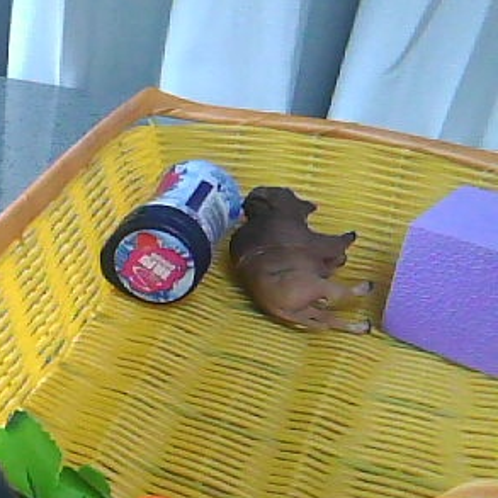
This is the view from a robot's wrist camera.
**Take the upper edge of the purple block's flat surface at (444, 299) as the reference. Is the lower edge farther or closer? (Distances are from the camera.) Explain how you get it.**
Normal (right, down, forward): [-0.49, 0.34, -0.80]
Result: Farther.

